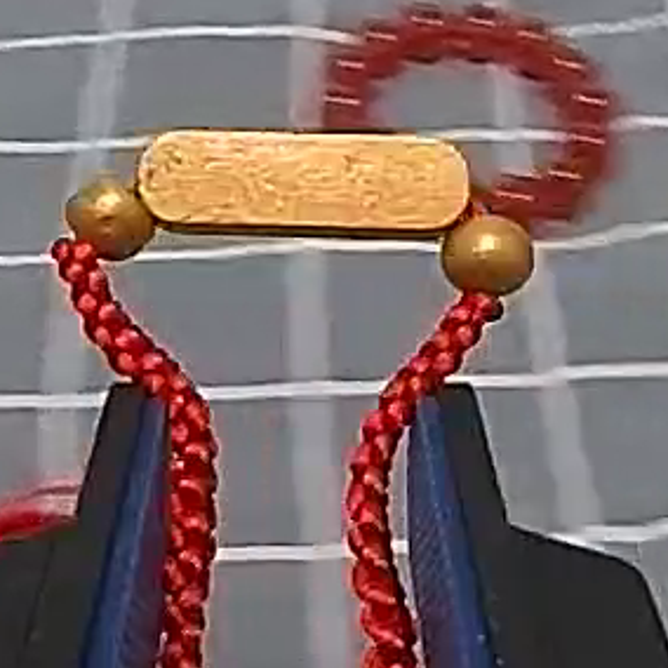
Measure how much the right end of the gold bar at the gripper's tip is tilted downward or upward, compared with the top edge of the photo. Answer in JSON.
{"direction": "down", "degrees": 2}

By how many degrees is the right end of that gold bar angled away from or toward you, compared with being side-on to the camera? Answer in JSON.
{"direction": "away", "degrees": 1}

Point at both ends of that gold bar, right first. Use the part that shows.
(473, 195) and (134, 181)

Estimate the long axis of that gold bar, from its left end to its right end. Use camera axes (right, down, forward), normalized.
(1.00, 0.04, 0.04)

